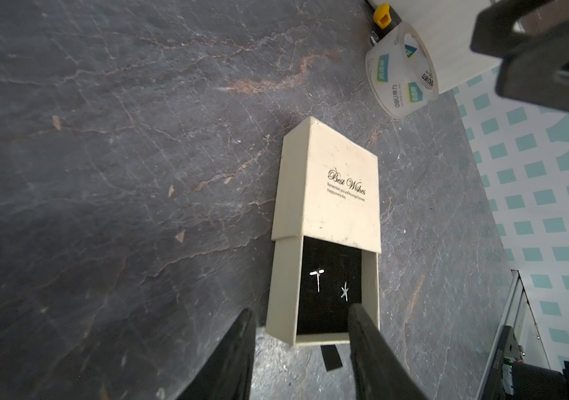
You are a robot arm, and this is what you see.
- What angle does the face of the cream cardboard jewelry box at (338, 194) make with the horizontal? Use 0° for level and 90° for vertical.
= 1°
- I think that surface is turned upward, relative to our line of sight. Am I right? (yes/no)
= Yes
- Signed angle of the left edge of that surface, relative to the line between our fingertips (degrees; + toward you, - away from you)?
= 37
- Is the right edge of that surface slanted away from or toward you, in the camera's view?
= Away
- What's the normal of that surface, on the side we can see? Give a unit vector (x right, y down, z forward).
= (0.54, -0.20, -0.82)
